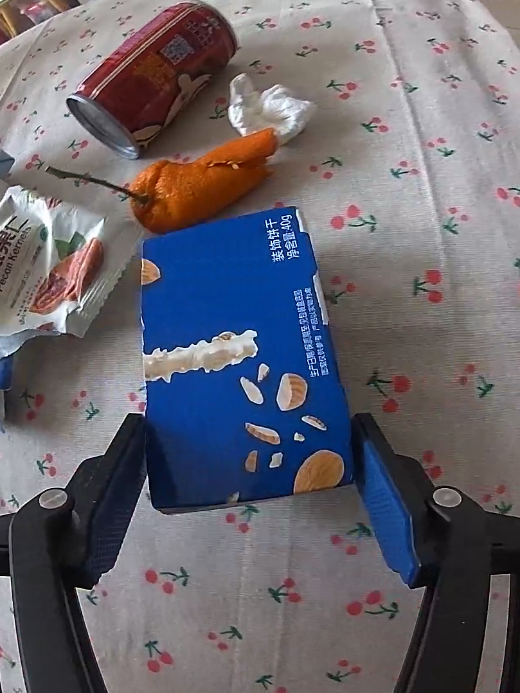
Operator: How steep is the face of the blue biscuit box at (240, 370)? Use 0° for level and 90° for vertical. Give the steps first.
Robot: Normal (right, down, forward): (-0.11, -0.28, -0.95)
Up: (-0.19, -0.21, -0.96)
Result: 6°
